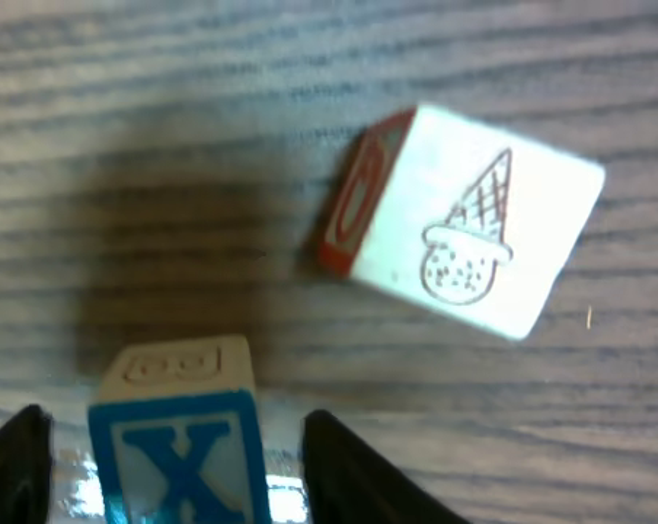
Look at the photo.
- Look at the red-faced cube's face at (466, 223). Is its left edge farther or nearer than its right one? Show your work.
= Normal (right, down, forward): x=0.19, y=0.14, z=-0.97
Result: Nearer
